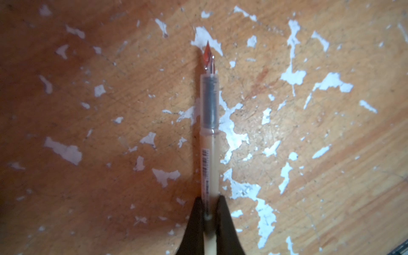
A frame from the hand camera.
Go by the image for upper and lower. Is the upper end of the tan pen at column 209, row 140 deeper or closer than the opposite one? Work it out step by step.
Ends: upper column 208, row 42; lower column 210, row 254
Axis, lower to upper (right, down, forward): x=-0.01, y=-0.98, z=-0.18
Result: closer

